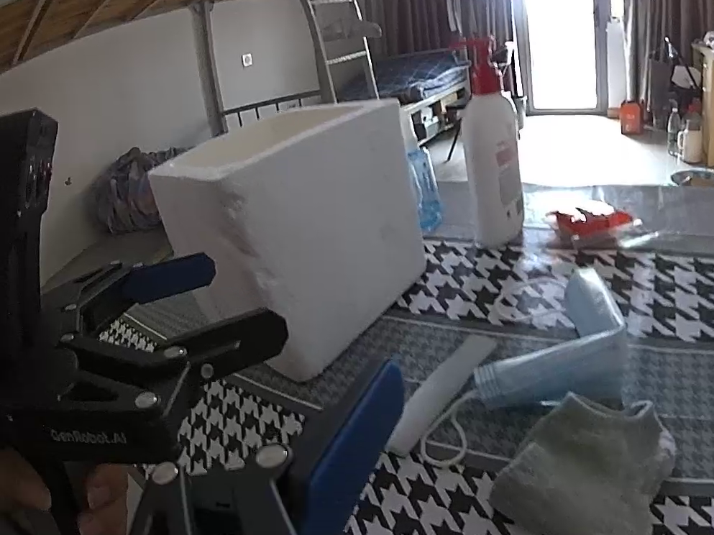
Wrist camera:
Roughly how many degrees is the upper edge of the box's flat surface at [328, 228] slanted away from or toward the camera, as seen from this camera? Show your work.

Normal (right, down, forward): [0.69, 0.16, -0.70]
Result: 9 deg toward the camera

